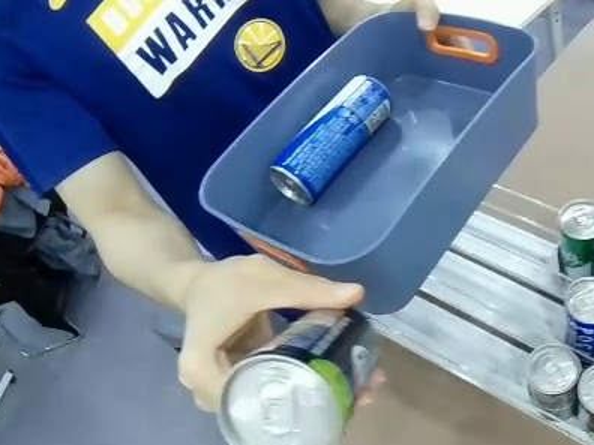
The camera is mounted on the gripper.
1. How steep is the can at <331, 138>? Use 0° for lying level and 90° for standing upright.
3°
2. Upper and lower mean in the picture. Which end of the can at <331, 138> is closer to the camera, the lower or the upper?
Lower
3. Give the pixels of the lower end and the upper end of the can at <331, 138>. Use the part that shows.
<282, 194> and <382, 84>
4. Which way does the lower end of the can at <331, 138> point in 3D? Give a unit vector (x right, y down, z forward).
[-0.60, 0.75, -0.28]
